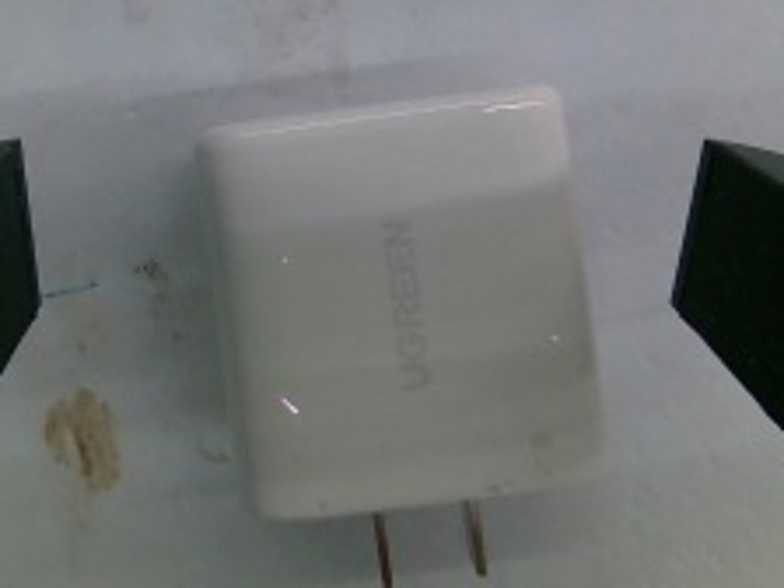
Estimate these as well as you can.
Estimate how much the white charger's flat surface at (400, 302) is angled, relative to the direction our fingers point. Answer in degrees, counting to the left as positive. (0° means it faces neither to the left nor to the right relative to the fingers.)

3

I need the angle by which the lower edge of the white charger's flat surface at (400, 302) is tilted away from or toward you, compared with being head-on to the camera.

away from me by 10 degrees

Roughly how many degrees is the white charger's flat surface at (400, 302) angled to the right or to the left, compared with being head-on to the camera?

to the right by 6 degrees

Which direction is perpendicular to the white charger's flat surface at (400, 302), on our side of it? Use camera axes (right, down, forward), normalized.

x=0.09, y=0.16, z=-0.98

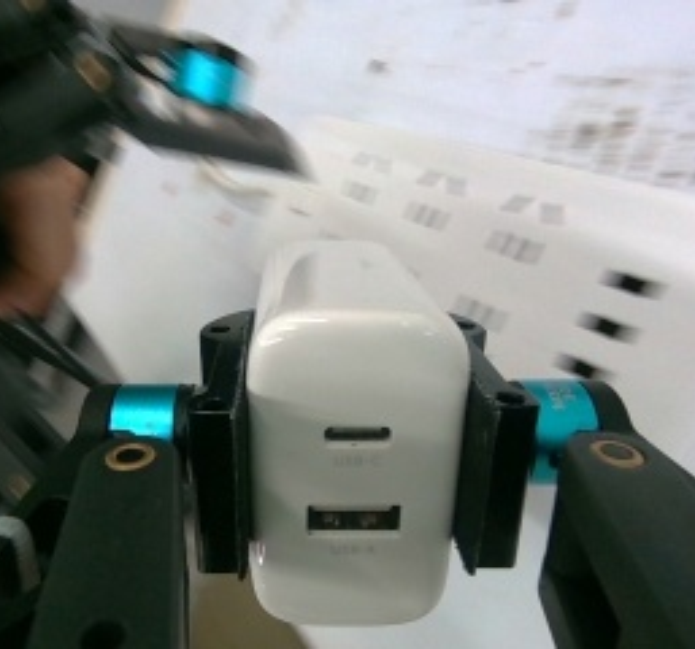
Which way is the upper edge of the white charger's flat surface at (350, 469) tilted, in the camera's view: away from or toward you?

toward me

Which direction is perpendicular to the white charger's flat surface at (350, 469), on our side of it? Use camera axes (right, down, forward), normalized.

x=0.09, y=0.30, z=-0.95

